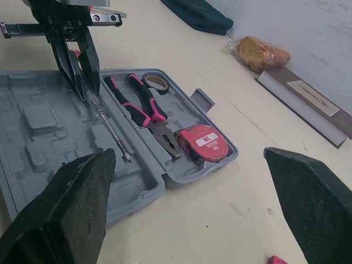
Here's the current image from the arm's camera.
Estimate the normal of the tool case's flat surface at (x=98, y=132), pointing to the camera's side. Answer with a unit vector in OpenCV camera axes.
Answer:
[0.31, -0.71, -0.64]
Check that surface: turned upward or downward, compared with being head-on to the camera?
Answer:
Up.
